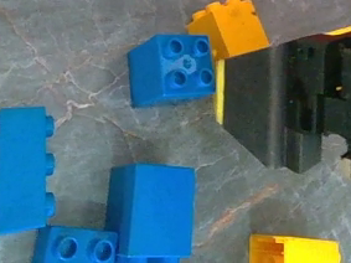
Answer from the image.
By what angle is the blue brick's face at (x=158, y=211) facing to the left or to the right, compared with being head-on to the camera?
25 degrees to the right.
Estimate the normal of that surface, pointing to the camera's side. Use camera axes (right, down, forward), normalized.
(0.46, -0.10, -0.88)
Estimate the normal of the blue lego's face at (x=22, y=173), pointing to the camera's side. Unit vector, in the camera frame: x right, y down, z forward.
(0.45, -0.11, -0.89)
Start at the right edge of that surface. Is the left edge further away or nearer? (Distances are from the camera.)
Nearer.
